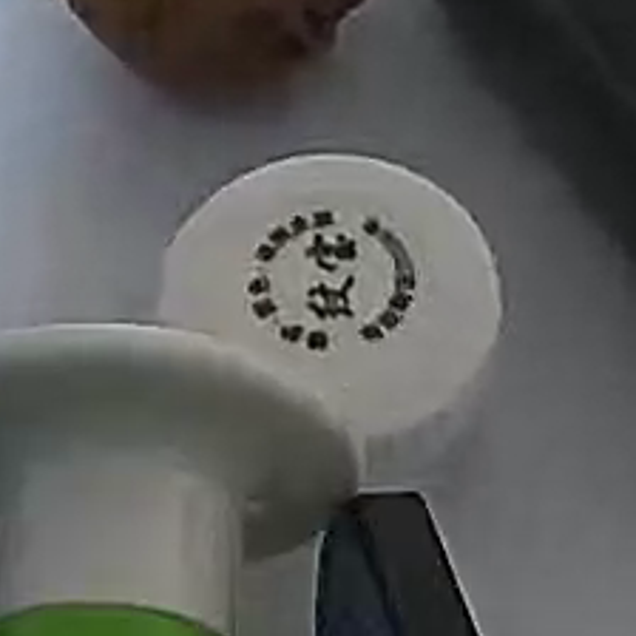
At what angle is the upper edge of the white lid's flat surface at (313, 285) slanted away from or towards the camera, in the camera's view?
30 degrees away from the camera
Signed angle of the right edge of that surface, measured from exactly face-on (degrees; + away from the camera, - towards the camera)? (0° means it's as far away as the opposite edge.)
-2
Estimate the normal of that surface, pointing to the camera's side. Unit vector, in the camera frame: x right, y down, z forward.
(-0.03, -0.48, -0.88)
